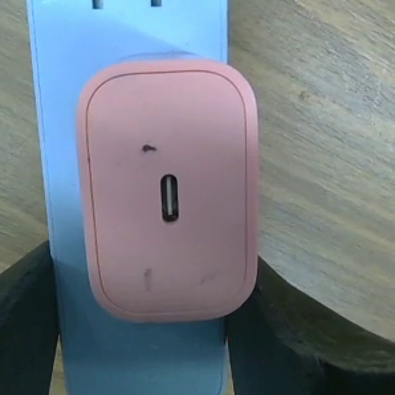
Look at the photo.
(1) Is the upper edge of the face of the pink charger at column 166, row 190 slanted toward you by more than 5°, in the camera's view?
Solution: Yes
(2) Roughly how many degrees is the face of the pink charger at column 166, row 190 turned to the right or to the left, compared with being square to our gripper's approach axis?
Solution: 2° left
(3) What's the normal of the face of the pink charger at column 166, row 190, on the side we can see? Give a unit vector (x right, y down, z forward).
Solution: [0.04, 0.26, -0.97]
